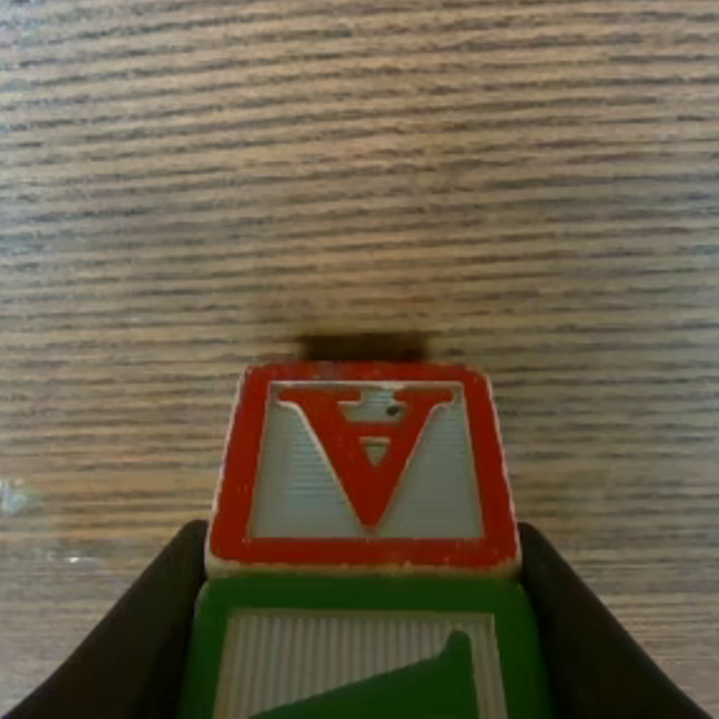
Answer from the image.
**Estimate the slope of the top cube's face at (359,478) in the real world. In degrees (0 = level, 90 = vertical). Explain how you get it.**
Normal (right, down, forward): x=0.01, y=-0.76, z=-0.65
Up: x=-0.04, y=0.59, z=-0.81
Result: 86 degrees

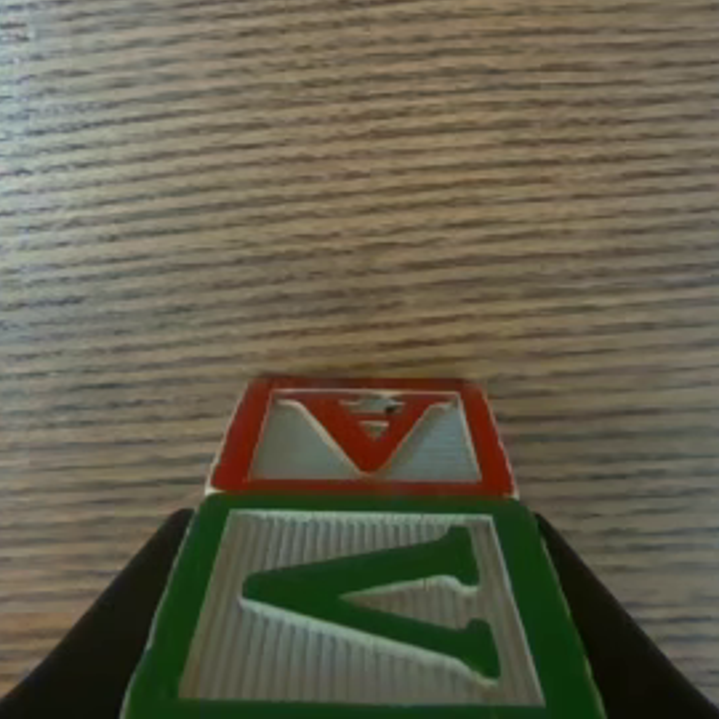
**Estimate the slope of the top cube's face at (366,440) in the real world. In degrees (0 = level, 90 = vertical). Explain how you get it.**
Normal (right, down, forward): x=0.02, y=-0.95, z=-0.32
Up: x=-0.03, y=0.33, z=-0.94
Result: 89 degrees

